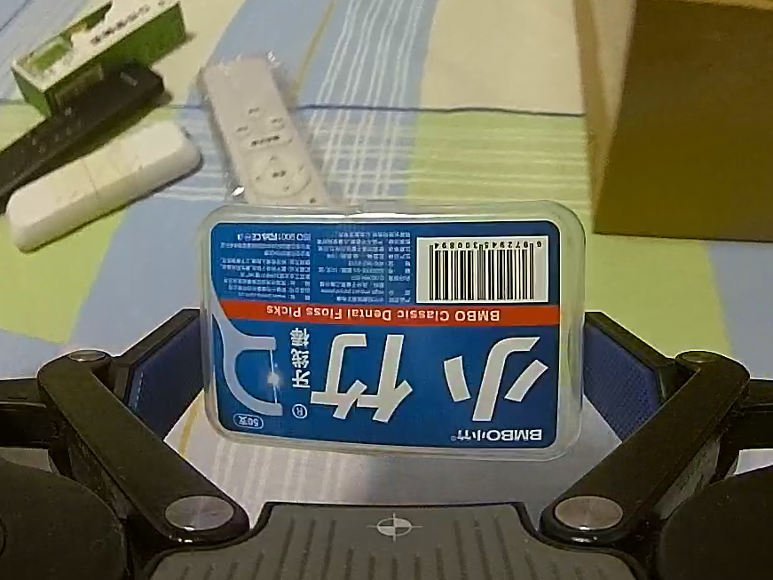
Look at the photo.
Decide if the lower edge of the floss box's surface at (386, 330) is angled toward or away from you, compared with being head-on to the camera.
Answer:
away
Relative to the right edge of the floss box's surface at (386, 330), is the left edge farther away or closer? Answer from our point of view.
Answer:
farther away
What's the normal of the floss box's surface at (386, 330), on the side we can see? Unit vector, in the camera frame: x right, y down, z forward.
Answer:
[-0.16, 0.09, -0.98]
